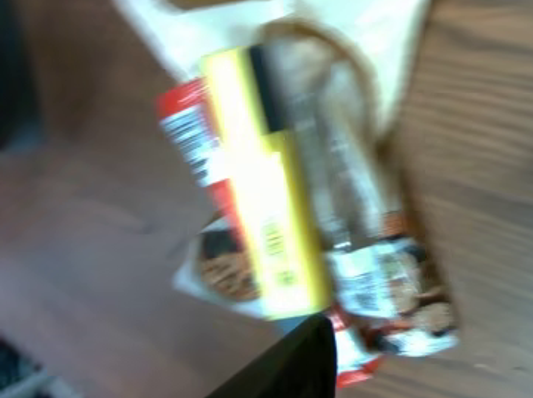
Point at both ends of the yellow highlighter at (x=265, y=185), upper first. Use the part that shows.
(x=230, y=49) and (x=301, y=316)
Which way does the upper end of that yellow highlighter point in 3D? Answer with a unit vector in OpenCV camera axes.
[-0.25, -0.95, -0.18]
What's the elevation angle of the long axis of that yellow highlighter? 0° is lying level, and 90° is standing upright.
0°.
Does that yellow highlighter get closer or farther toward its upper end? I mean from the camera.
Closer.
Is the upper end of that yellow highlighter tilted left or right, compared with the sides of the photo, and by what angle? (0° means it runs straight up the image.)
15° left.
